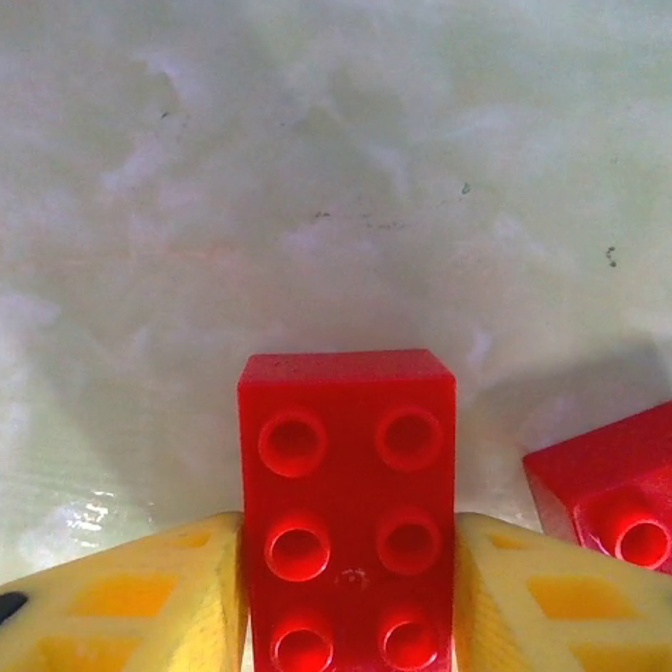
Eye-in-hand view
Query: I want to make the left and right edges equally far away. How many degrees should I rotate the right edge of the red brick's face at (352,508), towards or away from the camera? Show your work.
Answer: Normal (right, down, forward): (0.03, 0.16, -0.99)
Result: Turn it towards the camera by 4°
